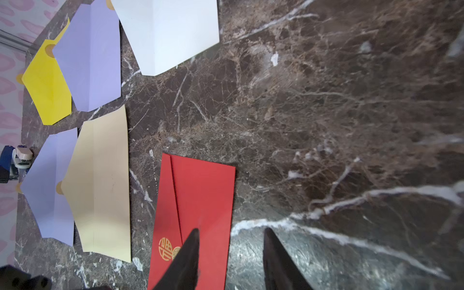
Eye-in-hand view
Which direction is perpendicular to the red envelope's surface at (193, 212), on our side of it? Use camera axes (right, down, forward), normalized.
[-0.45, -0.07, -0.89]
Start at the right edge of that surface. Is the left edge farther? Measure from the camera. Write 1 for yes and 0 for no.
1
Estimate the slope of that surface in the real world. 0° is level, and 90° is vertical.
1°
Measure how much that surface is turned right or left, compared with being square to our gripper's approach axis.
left by 31°
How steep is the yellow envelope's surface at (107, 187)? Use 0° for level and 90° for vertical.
0°
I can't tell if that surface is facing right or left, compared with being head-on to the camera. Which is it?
left
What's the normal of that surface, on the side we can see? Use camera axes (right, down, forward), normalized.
[-0.45, -0.06, -0.89]
